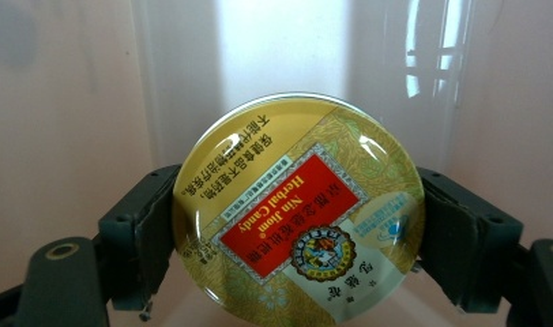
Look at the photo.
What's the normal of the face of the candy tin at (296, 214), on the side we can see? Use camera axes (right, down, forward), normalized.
x=0.01, y=0.23, z=-0.97
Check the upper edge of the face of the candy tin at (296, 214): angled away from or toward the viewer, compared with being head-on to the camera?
Toward the viewer
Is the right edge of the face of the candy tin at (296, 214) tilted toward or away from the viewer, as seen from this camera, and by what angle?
Away from the viewer by 4°
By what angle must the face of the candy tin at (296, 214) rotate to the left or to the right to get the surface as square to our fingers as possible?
Turn it to the right by 2°
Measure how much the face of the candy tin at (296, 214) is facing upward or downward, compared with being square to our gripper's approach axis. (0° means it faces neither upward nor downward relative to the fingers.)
Upward by 5°
